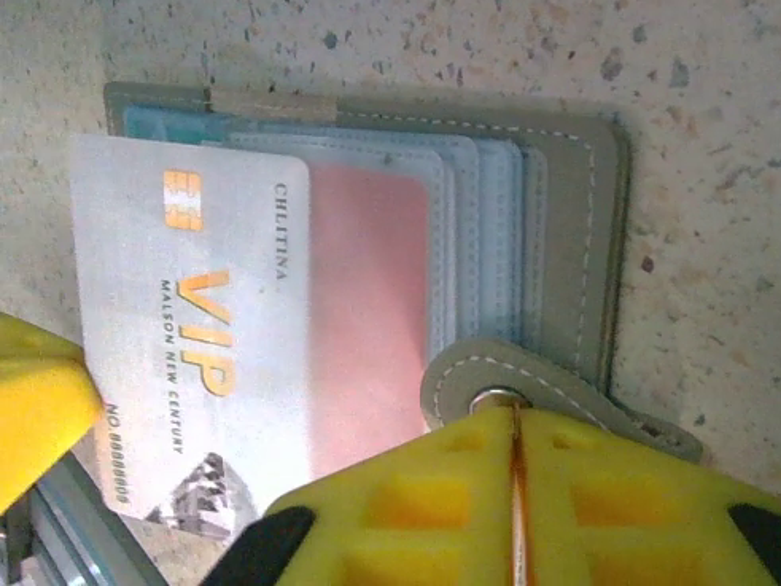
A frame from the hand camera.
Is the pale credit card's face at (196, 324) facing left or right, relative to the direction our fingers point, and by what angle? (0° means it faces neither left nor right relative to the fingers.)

Left by 18°

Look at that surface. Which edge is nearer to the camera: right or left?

The right edge

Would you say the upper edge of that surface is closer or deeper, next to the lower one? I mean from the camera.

Closer

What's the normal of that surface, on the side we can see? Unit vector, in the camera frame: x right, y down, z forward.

x=-0.47, y=0.30, z=-0.83

